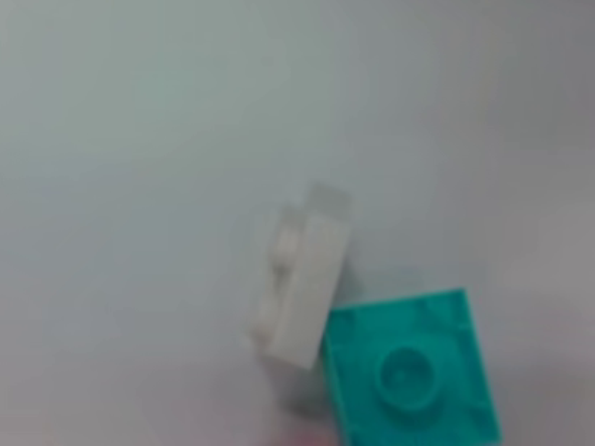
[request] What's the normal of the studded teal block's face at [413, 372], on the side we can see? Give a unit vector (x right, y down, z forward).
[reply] (0.18, -0.11, -0.98)
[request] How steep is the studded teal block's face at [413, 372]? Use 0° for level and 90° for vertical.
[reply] 1 degree
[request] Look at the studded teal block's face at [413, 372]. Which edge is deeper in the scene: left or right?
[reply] Right
